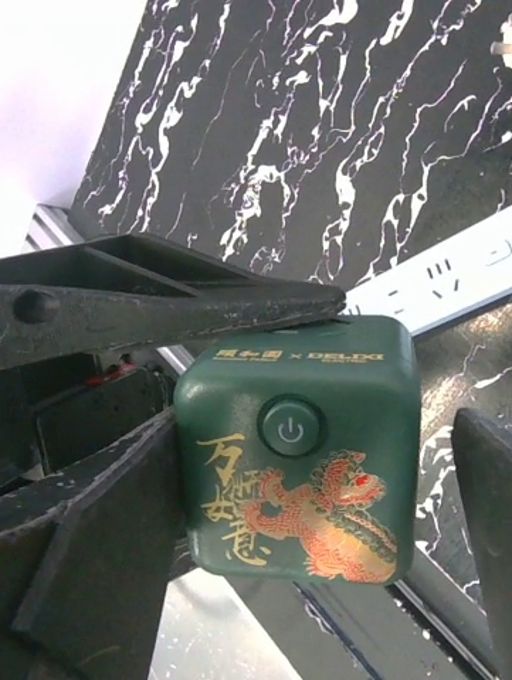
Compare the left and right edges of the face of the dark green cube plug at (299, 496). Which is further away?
Left.
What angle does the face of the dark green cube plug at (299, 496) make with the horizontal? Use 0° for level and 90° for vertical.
31 degrees.
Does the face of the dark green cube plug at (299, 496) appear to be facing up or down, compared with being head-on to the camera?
Down.
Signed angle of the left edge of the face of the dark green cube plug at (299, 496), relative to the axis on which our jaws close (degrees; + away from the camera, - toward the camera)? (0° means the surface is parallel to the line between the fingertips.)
7
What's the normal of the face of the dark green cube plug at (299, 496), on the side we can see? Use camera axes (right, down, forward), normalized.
[-0.25, 0.26, -0.93]
